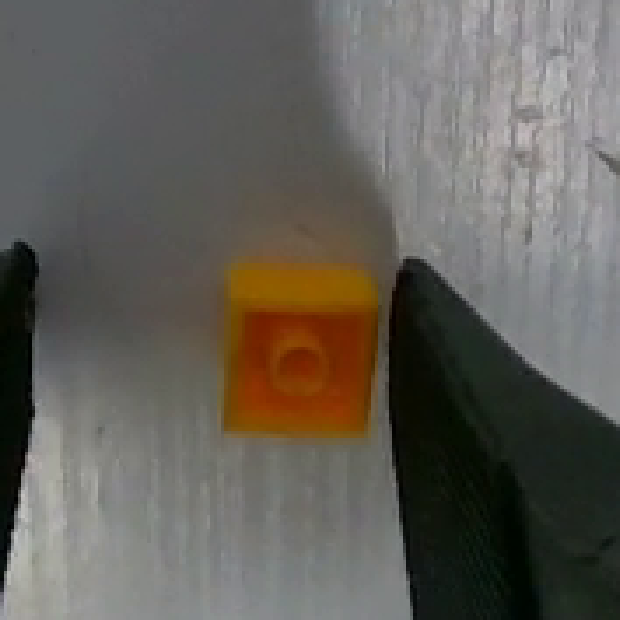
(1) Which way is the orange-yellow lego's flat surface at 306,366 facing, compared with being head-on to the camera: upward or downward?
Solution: Downward
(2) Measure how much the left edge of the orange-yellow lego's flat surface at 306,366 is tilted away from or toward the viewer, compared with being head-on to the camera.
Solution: Toward the viewer by 1 degree
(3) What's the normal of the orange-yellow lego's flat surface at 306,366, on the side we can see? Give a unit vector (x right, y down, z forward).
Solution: (0.02, 0.39, -0.92)
